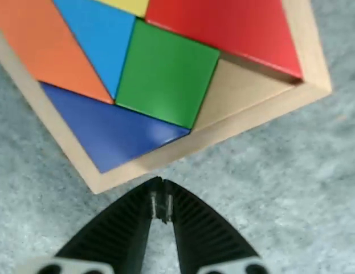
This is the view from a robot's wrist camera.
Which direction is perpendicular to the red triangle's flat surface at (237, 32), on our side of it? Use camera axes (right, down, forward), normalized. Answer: x=0.00, y=0.37, z=-0.93
